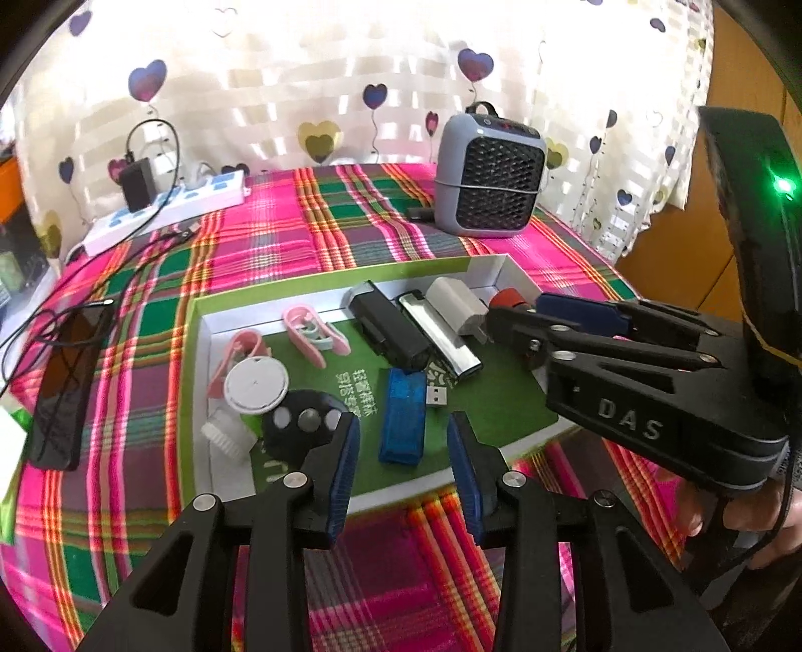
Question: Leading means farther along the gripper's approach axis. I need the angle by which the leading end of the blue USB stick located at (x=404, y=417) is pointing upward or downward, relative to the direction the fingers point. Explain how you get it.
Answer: Ends: upper (x=409, y=369); lower (x=398, y=464)
Axis, lower to upper (right, down, forward): (0.10, -0.72, 0.69)
Fingers: (-0.01, -0.22, 0.98)
Result: 33° upward

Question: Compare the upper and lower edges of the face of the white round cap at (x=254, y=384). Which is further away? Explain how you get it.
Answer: Normal (right, down, forward): (0.12, -0.69, -0.71)
Result: the upper edge

